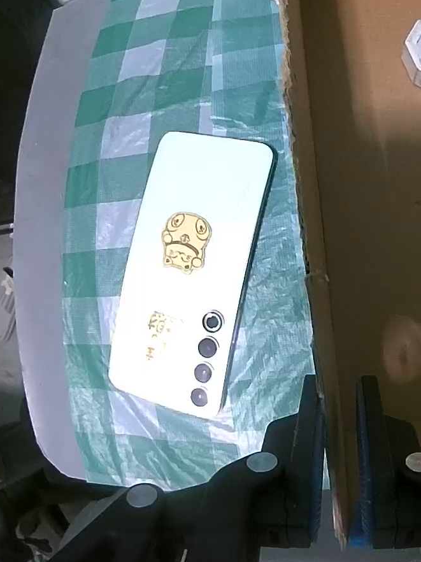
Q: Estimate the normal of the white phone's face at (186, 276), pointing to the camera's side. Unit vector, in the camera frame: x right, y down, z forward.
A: x=-0.31, y=-0.03, z=-0.95
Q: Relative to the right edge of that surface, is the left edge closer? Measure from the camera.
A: no
